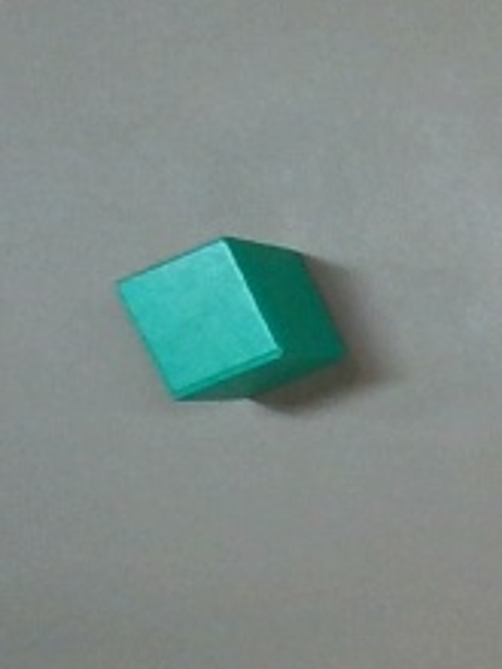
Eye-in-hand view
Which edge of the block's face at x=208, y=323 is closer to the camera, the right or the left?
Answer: right
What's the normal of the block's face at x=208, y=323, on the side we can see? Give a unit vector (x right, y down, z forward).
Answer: (-0.53, -0.02, -0.85)
